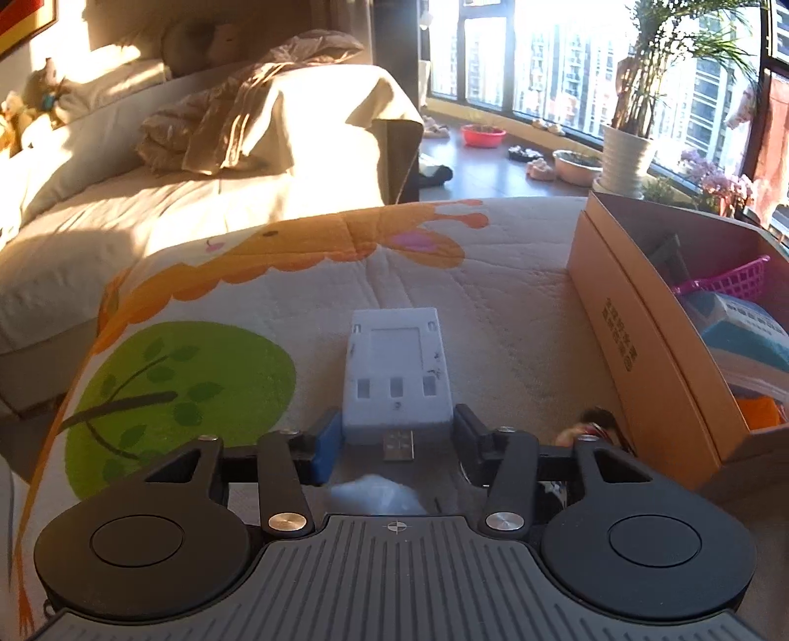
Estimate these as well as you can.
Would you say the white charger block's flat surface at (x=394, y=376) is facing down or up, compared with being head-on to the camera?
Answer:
Up
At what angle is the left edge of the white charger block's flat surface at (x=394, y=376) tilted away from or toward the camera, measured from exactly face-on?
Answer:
Away from the camera by 5 degrees
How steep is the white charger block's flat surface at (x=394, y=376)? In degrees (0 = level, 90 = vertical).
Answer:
3 degrees
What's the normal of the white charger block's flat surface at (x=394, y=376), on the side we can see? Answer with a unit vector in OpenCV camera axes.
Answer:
x=-0.07, y=-0.73, z=-0.68
